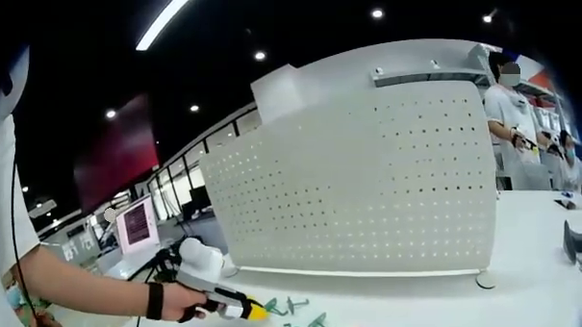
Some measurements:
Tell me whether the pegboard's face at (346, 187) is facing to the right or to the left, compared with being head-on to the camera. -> to the left
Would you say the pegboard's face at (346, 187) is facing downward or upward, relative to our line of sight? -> downward
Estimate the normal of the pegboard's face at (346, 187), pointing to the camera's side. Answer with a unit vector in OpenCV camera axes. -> (-0.47, 0.10, -0.88)
